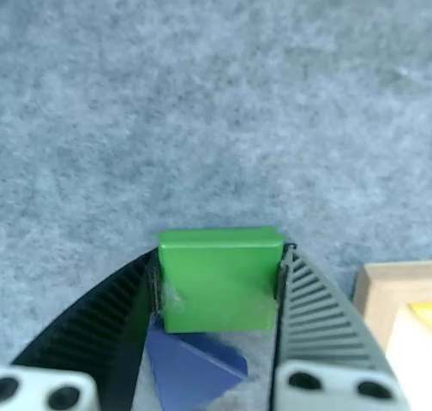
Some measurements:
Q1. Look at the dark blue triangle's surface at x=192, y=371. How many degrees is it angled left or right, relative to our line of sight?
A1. 0°

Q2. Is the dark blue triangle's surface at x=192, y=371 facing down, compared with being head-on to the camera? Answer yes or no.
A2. yes

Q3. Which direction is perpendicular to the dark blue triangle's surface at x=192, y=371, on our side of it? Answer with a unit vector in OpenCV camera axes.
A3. (0.06, 0.52, -0.85)

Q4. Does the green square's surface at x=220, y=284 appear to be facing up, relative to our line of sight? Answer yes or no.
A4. no

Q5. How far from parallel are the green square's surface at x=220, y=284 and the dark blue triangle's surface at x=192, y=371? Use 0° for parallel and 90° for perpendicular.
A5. 0°

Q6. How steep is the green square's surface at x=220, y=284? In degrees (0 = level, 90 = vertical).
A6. 2°

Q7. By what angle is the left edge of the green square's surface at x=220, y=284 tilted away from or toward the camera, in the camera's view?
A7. 5° toward

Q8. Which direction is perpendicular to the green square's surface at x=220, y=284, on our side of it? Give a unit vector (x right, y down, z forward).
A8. (0.06, 0.52, -0.85)

